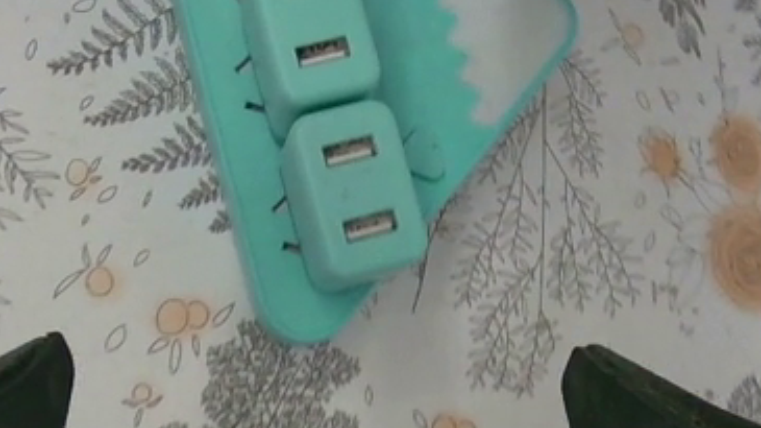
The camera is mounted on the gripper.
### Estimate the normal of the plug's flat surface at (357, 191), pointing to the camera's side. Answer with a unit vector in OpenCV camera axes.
[0.21, -0.15, -0.97]

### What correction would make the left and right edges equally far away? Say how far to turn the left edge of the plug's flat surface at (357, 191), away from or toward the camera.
turn it 11° away from the camera

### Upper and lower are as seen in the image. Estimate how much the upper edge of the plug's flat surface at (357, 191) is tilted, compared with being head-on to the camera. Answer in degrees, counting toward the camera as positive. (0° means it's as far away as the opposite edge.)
-10

